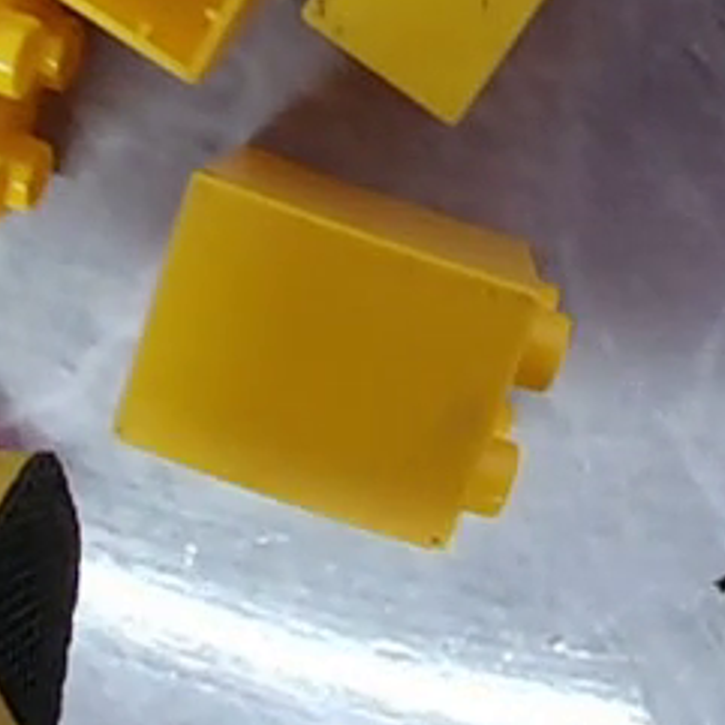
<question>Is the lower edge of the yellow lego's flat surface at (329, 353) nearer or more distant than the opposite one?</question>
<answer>More distant.</answer>
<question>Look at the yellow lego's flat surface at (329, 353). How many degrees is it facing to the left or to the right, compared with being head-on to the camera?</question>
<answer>6° to the left.</answer>
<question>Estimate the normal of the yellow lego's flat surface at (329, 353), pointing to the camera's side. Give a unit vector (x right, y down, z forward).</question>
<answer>(-0.07, 0.27, -0.96)</answer>
